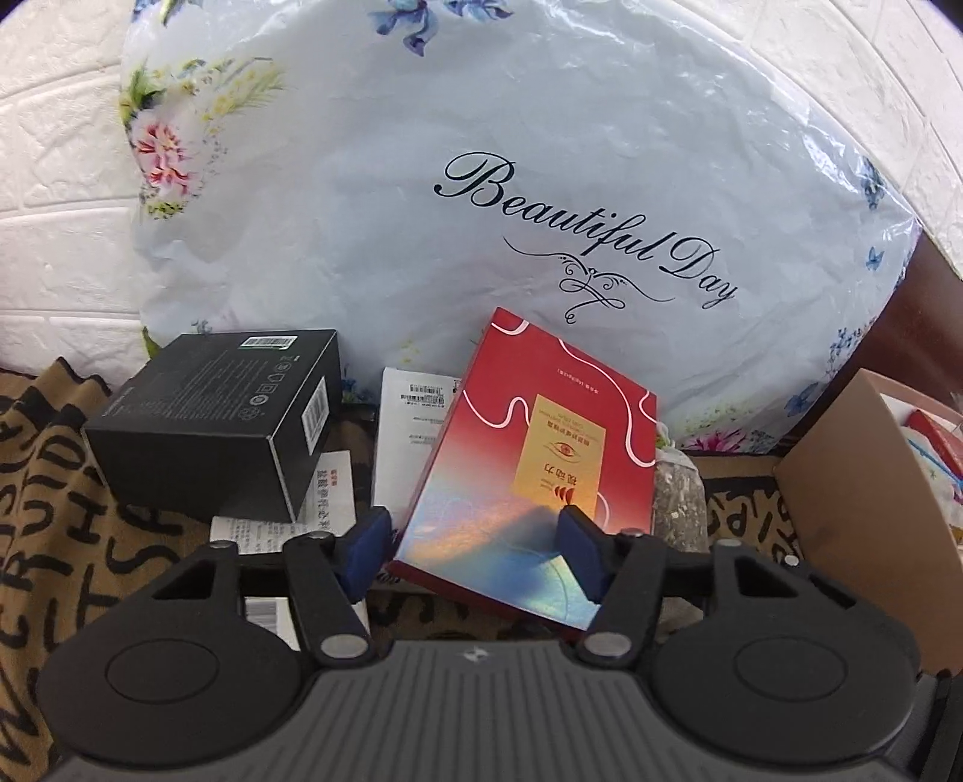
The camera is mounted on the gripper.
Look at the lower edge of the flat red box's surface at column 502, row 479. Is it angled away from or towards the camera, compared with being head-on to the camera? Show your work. Normal (right, down, forward): (0.43, -0.58, -0.69)
Result: towards the camera
